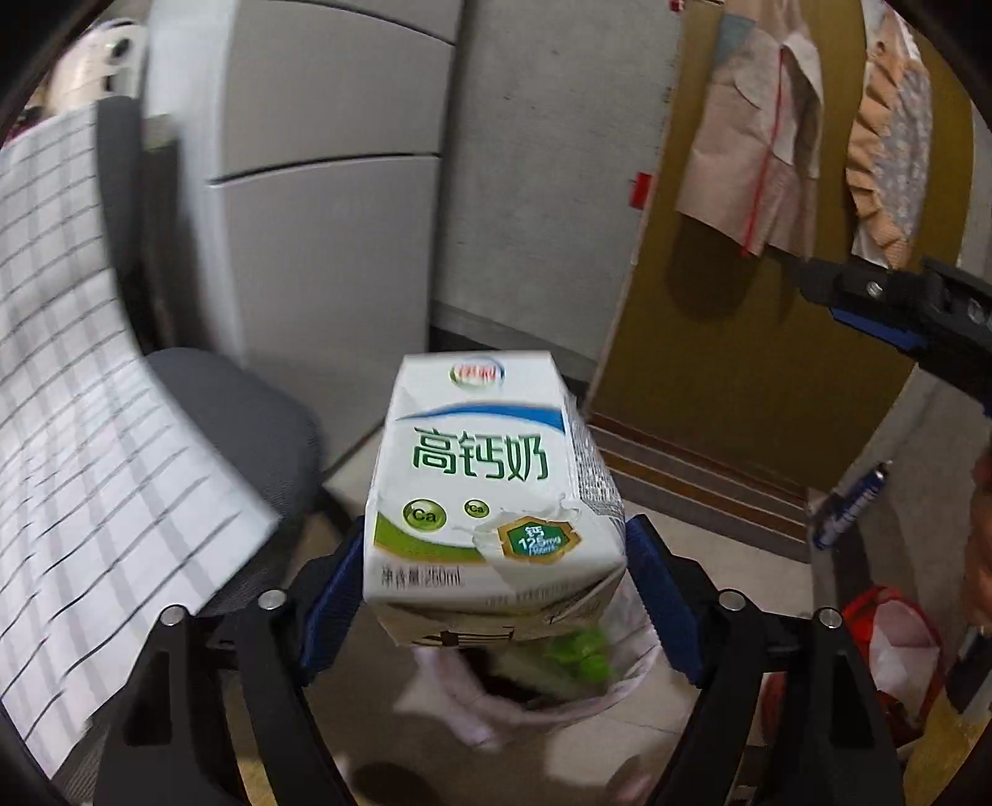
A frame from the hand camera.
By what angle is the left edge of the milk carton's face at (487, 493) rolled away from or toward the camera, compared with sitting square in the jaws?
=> 3 degrees toward
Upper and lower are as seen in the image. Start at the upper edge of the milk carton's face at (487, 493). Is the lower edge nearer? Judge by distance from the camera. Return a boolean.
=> True
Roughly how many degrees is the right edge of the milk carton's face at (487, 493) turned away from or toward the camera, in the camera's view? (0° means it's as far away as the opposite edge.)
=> 3 degrees away
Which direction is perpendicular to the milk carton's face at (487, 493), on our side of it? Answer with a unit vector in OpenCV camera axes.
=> (0.06, -0.73, -0.68)
